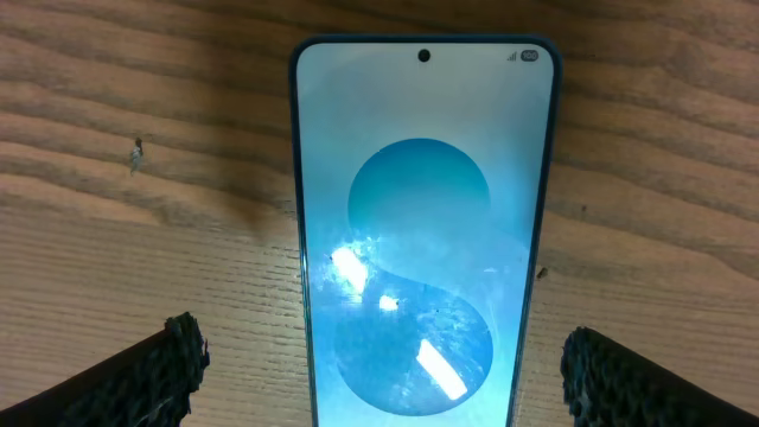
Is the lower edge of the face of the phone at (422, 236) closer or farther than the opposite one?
farther

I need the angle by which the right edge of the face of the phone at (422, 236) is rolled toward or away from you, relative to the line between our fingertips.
toward by 2°

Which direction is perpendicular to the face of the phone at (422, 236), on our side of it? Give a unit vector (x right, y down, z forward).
x=-0.04, y=0.31, z=-0.95

